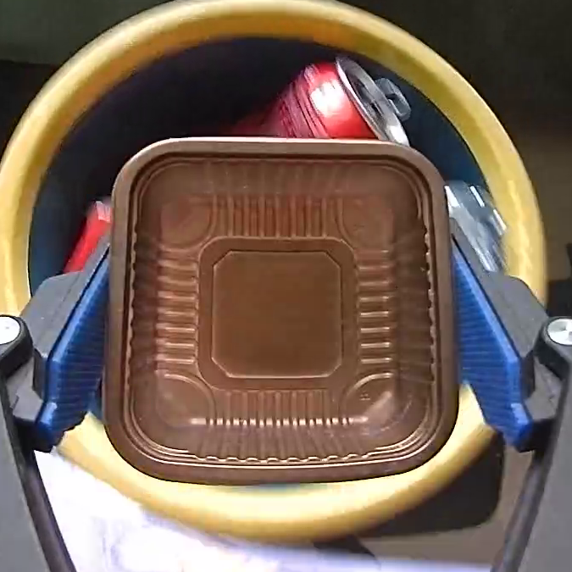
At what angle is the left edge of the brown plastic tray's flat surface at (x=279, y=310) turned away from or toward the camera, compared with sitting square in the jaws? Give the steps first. Normal (right, down, forward): [0.05, -0.04, -1.00]
Line between the fingertips: [1.00, 0.00, 0.02]
Result: toward by 2°
